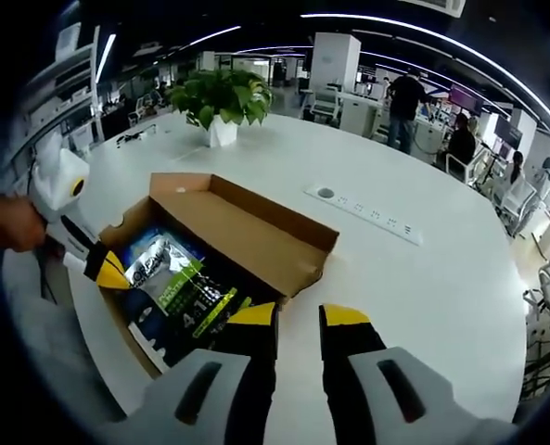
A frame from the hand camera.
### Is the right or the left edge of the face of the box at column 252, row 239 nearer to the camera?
The left edge

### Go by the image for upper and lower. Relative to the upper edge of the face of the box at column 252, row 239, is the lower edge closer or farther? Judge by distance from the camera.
Closer

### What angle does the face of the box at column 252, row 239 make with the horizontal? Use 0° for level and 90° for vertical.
30 degrees

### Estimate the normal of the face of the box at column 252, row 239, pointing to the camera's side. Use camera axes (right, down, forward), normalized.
[0.30, -0.90, -0.30]

